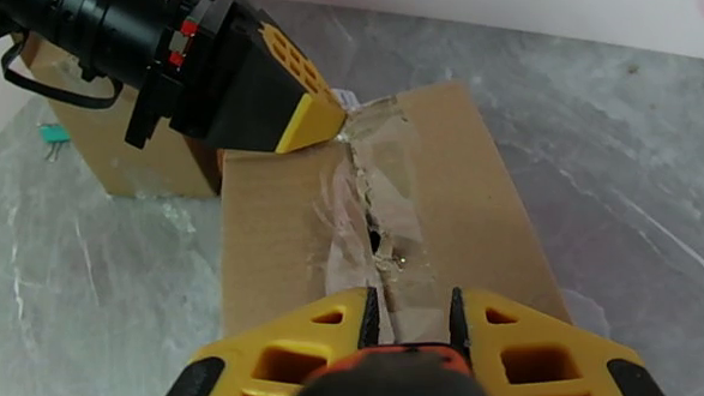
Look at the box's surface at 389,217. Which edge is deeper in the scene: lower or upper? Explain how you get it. Normal (right, down, forward): x=-0.27, y=-0.58, z=-0.77
Result: the upper edge
